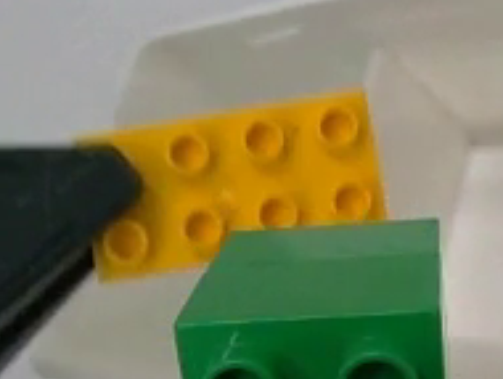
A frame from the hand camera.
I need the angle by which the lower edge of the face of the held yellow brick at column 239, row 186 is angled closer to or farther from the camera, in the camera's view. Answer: closer by 4 degrees
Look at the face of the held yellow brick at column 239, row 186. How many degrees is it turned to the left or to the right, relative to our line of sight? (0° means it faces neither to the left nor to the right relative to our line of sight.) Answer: right by 1 degree
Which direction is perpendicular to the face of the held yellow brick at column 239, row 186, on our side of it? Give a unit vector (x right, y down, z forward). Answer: (0.02, -0.07, -1.00)
